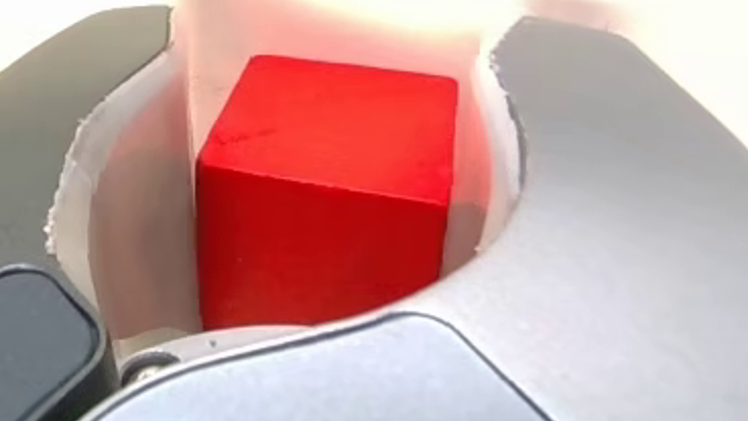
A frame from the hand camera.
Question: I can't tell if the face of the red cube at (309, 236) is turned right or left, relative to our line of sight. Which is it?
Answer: Left.

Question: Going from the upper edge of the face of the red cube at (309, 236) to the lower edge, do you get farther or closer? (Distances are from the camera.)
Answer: Farther.

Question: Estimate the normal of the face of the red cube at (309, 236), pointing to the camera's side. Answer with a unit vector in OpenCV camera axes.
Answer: x=-0.16, y=0.50, z=-0.85

